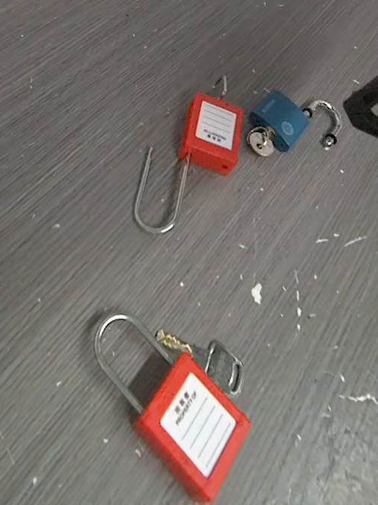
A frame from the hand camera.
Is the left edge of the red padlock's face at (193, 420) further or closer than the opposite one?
Closer.

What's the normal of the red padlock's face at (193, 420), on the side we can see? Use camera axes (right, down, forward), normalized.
[0.31, -0.34, -0.89]

